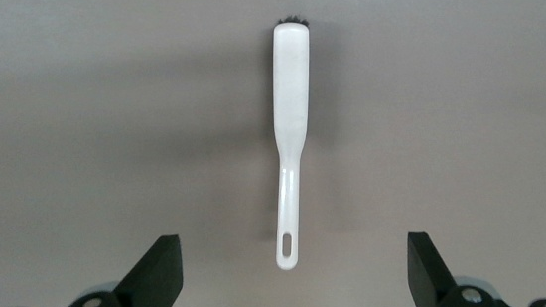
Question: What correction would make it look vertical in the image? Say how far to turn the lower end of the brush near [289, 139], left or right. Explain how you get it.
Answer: Ends: lower [287, 269]; upper [291, 16]
Result: Turn it 1 deg right.

